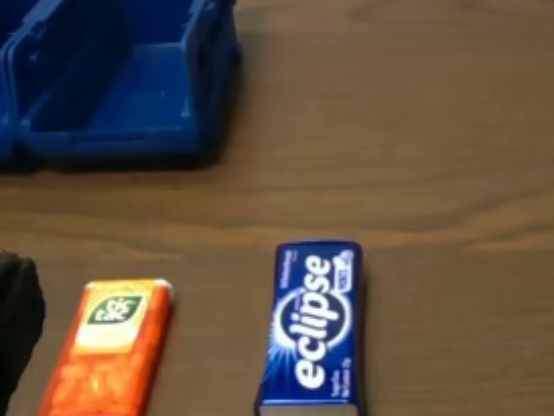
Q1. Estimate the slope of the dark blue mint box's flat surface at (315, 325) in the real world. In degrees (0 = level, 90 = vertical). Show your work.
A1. Normal (right, down, forward): x=-0.10, y=-0.71, z=-0.70
Up: x=-0.11, y=-0.72, z=-0.68
Result: 1°.

